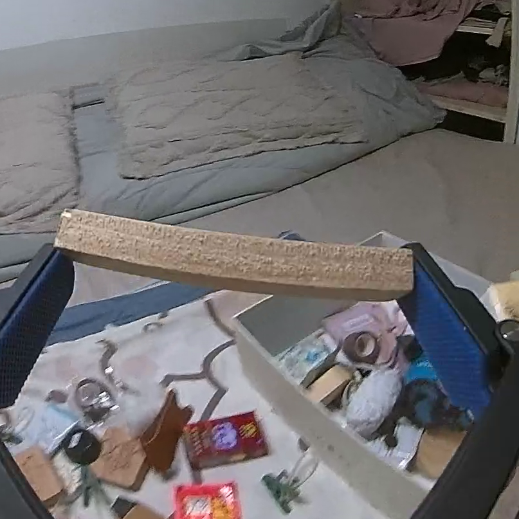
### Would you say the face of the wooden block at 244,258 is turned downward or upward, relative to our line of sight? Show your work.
Normal (right, down, forward): [0.09, -0.25, -0.97]
Result: Up.

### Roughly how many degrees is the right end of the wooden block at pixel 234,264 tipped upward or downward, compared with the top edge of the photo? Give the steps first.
Ends: right 413,277; left 56,232
Result: 7 deg down.

